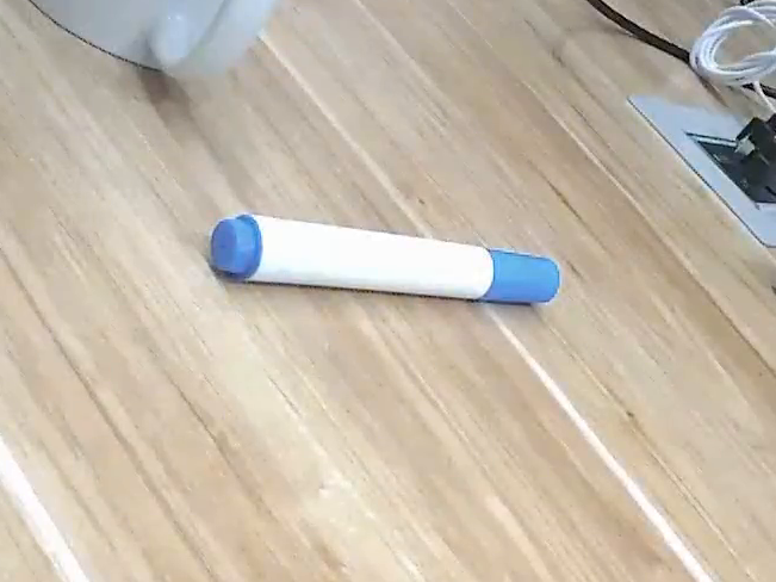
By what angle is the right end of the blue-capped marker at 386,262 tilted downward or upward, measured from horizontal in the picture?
7 degrees down
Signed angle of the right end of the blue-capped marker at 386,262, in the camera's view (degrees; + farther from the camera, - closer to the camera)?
42
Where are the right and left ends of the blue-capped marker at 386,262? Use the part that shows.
560,284 and 210,242
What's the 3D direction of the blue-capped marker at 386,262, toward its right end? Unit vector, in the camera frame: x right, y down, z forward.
(0.76, 0.07, 0.65)
